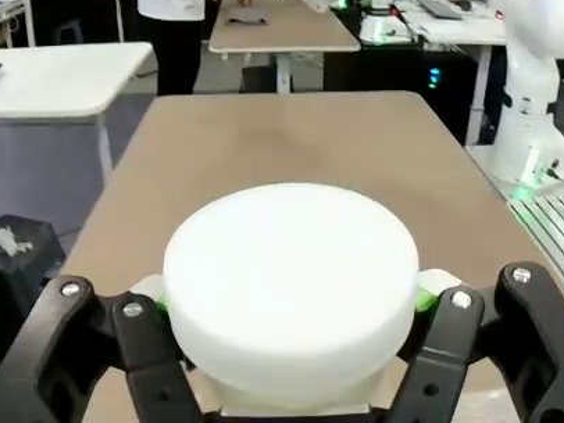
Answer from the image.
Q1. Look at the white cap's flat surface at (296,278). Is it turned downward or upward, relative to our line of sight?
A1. up

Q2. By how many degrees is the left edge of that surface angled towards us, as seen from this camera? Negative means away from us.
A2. 0

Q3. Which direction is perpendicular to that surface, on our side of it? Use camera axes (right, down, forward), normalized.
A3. (-0.02, -0.74, -0.67)

